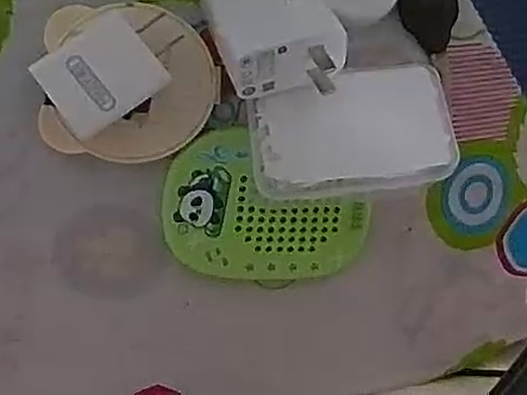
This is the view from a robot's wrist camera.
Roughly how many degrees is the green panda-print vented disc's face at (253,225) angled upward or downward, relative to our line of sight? down by 8 degrees
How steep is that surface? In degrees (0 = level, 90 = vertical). 2 degrees
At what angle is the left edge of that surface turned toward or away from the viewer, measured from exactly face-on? toward by 10 degrees
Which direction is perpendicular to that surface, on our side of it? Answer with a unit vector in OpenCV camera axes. (0.19, 0.10, -0.98)
